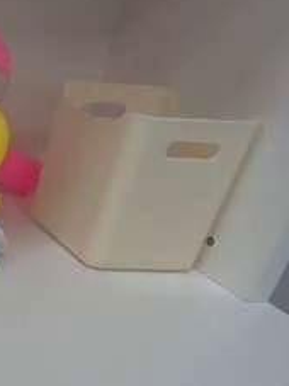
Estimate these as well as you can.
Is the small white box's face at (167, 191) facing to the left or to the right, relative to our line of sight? to the right
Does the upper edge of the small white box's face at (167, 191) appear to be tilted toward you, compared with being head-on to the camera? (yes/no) yes
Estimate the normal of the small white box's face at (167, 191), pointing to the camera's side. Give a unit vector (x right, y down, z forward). [0.52, 0.38, -0.77]
